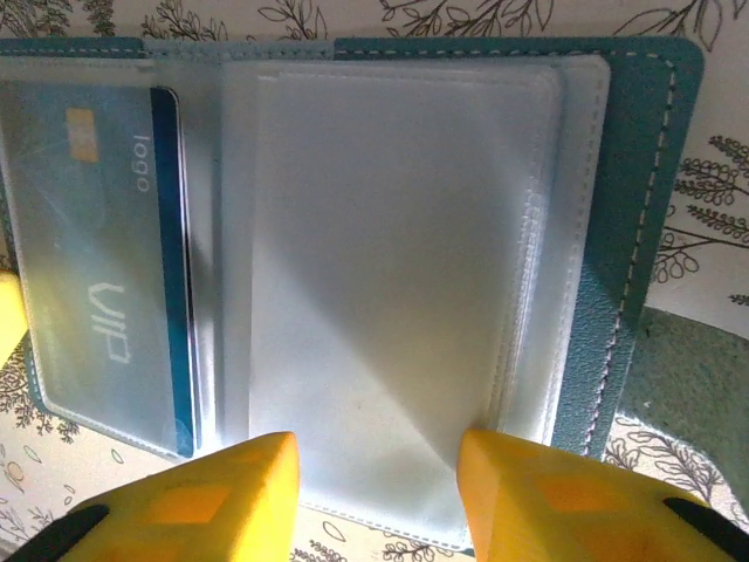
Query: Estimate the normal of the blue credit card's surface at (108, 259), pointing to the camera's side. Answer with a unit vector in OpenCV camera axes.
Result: (-0.37, 0.24, -0.90)
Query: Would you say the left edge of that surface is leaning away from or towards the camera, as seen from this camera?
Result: away from the camera
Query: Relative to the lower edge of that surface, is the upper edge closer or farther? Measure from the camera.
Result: closer
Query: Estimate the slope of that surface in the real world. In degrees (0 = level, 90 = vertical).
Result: 2°
